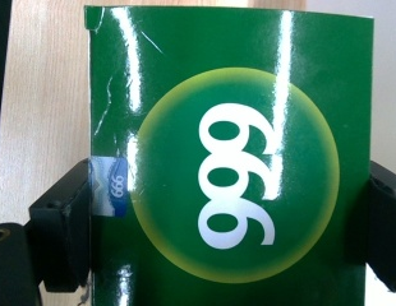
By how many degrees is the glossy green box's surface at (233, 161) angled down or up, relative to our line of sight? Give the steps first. Normal (right, down, forward): (0.03, 0.08, -1.00)
Result: 6° down
